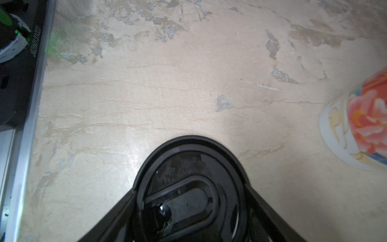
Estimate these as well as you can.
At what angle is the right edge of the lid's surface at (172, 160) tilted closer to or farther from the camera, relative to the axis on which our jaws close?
farther by 1°
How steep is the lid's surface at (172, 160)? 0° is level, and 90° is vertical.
9°
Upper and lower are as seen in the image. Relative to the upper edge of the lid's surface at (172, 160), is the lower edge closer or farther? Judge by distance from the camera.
closer
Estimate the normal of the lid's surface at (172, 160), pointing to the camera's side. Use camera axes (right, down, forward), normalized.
(0.03, -0.51, -0.86)
